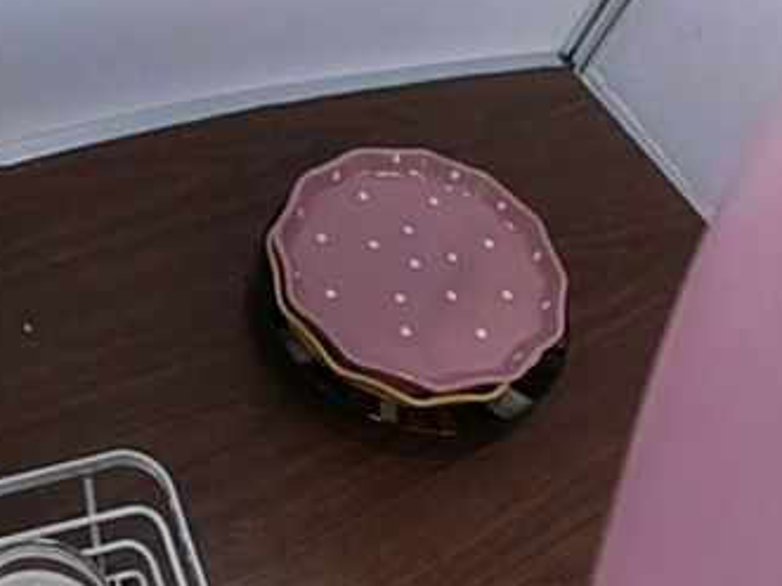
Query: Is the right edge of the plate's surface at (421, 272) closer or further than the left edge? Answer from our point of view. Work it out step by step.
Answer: Normal (right, down, forward): (0.25, -0.58, -0.78)
Result: further
